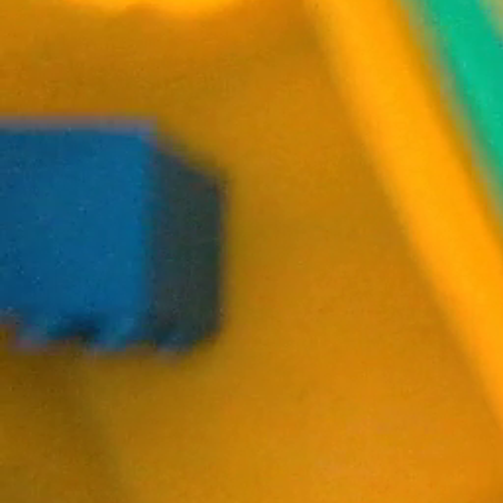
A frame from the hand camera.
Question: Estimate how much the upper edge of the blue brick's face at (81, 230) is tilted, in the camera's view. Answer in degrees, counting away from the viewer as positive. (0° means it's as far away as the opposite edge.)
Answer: 14

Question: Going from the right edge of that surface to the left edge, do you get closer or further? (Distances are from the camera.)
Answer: further

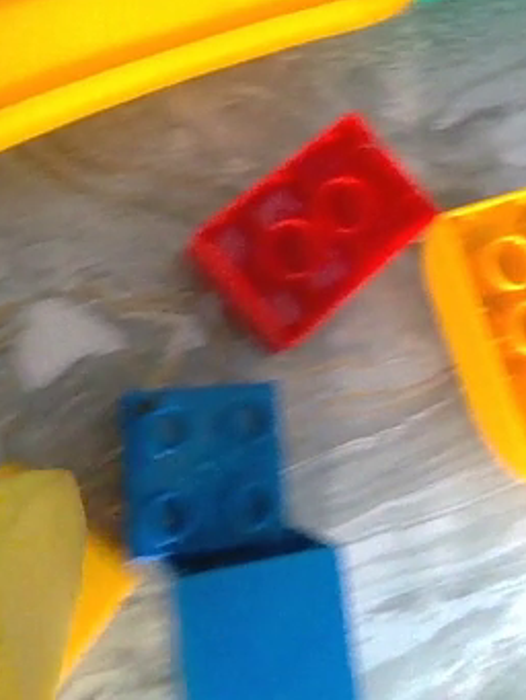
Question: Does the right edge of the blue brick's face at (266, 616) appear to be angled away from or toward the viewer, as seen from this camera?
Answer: away

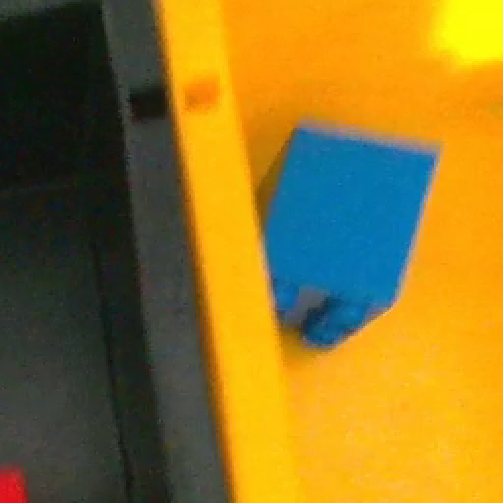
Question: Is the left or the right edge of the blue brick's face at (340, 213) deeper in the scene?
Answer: right

